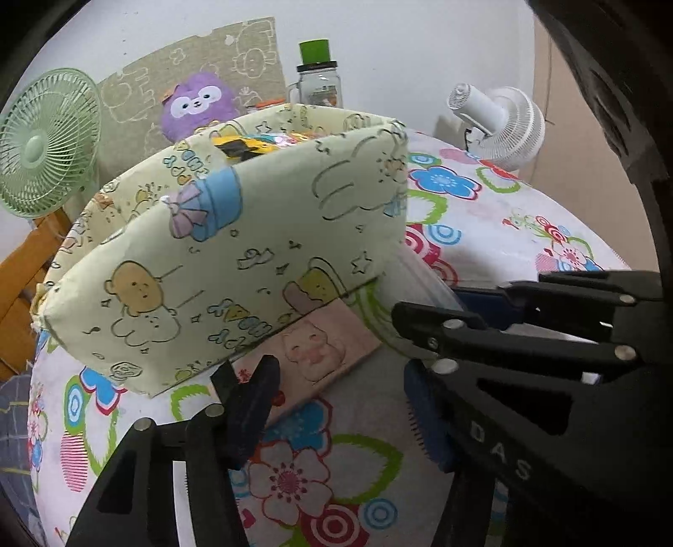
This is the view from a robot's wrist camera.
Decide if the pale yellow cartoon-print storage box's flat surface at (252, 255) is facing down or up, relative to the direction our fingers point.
down
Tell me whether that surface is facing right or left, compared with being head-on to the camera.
right
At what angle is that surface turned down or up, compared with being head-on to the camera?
down by 33 deg
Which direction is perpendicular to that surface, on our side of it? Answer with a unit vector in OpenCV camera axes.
x=0.55, y=0.58, z=-0.61
